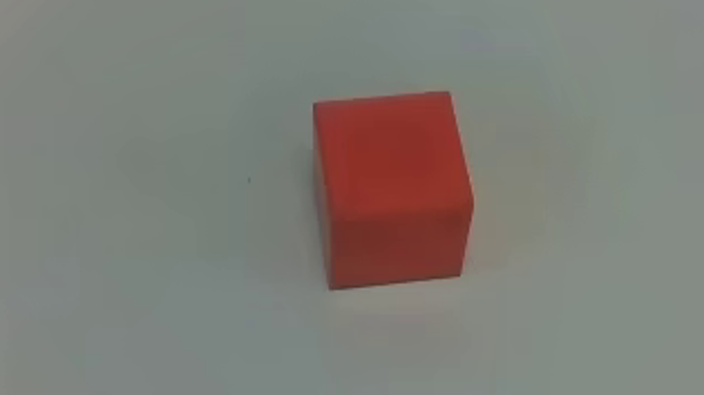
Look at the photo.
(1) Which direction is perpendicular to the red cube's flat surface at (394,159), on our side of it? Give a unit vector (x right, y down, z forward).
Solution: (-0.04, -0.43, -0.90)
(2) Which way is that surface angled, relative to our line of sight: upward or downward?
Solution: up
